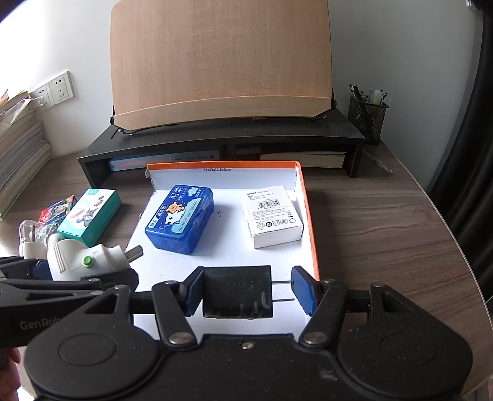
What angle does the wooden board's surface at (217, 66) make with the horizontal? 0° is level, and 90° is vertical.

75°.

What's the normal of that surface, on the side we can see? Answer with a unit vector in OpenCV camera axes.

(-0.03, 0.44, -0.90)

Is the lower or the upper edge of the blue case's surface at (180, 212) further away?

Upper.

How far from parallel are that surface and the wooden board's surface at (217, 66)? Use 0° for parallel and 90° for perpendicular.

73°.

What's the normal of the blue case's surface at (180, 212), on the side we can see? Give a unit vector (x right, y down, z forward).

(-0.07, -0.74, -0.67)

